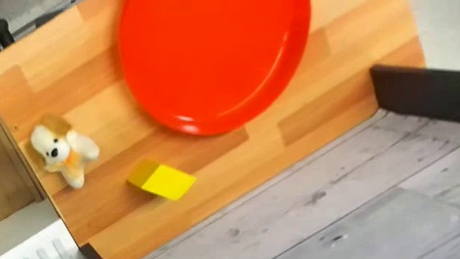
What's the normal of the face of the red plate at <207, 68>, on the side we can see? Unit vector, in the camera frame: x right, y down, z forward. x=0.46, y=0.13, z=-0.88
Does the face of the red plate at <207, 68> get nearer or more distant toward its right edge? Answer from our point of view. More distant
